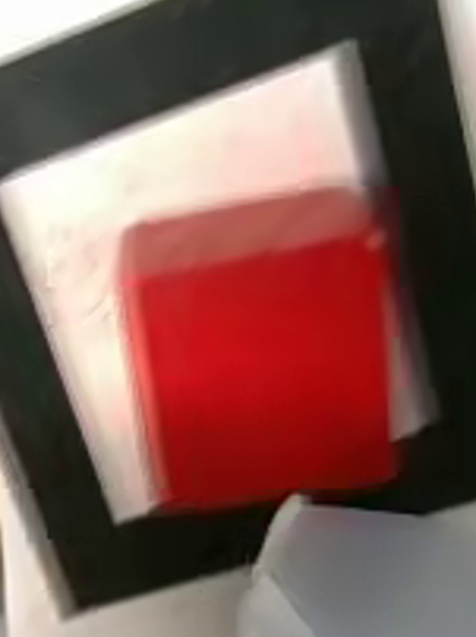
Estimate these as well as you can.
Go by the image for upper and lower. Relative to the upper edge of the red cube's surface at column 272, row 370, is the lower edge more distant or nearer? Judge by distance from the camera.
More distant
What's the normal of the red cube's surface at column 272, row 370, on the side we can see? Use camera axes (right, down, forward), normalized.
x=0.00, y=0.25, z=-0.97
